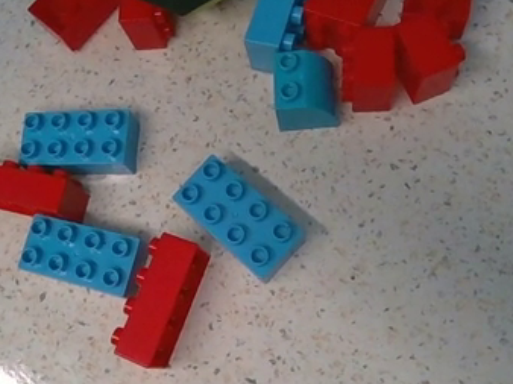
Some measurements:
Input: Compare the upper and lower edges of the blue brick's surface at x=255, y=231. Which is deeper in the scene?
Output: upper
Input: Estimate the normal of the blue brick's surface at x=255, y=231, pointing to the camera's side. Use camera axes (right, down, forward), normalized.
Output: [-0.13, -0.30, -0.94]
